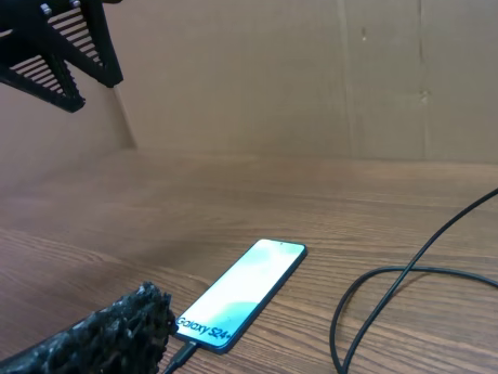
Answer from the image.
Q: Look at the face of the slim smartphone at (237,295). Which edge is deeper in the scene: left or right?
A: the left edge
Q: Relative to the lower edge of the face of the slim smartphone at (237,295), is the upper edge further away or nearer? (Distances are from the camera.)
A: further away
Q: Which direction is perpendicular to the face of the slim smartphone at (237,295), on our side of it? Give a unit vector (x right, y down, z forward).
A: x=-0.26, y=-0.89, z=-0.38
